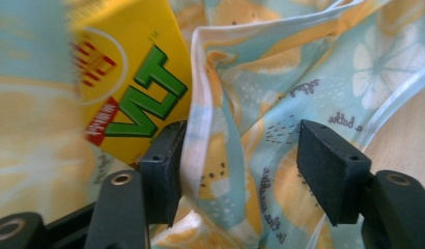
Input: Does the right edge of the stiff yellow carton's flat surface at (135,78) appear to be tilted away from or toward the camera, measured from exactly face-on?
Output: Away from the camera.
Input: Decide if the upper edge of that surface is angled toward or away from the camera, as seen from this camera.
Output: Toward the camera.
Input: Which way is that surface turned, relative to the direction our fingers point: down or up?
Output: Down.
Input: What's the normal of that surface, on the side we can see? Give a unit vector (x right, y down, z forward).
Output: [0.48, 0.62, -0.62]
